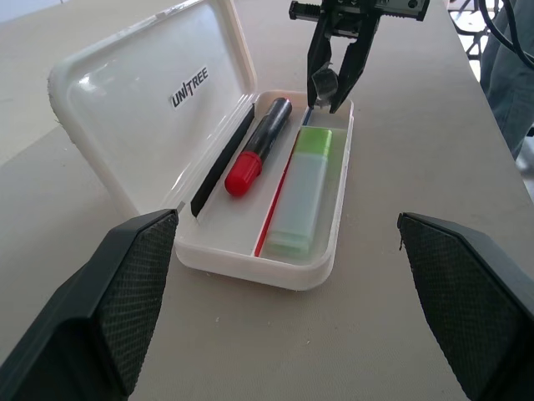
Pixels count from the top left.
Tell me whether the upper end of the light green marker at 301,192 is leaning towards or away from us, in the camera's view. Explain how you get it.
Ends: upper 319,127; lower 283,256
Axis, lower to upper (right, down, forward): [0.26, -0.70, 0.67]
Result: Away.
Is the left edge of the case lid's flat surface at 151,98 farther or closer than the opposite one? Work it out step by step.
Normal (right, down, forward): [0.94, -0.03, -0.34]
Result: Closer.
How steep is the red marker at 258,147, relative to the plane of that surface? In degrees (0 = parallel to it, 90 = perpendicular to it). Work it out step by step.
Ends: upper 286,98; lower 230,194
Axis, lower to upper (right, down, forward): [0.30, -0.65, 0.70]
Other normal: [0.94, -0.03, -0.34]
Result: 4°.
